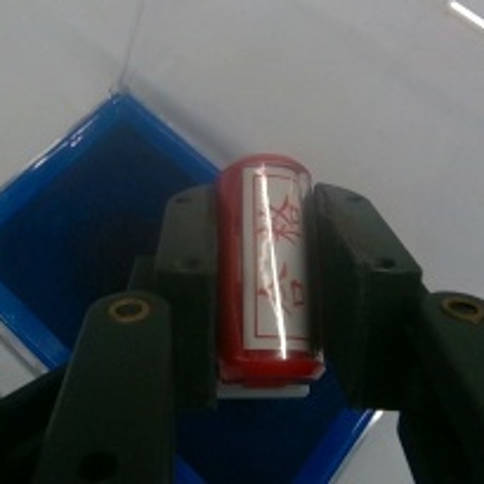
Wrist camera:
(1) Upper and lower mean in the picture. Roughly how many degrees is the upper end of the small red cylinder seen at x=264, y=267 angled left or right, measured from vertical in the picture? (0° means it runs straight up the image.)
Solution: left by 2°
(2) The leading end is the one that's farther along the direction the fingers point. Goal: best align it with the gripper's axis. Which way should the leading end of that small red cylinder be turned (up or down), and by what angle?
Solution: turn it down by 49°
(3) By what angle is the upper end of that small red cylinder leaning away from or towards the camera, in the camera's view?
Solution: away by 17°
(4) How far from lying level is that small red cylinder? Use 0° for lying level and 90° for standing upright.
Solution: 1°
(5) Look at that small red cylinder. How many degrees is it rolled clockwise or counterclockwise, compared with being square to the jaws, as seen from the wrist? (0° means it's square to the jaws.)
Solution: 0°
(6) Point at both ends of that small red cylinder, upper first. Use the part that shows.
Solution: x=261, y=155 and x=267, y=386
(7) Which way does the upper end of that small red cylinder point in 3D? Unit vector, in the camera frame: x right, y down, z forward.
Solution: [-0.01, -0.95, 0.32]
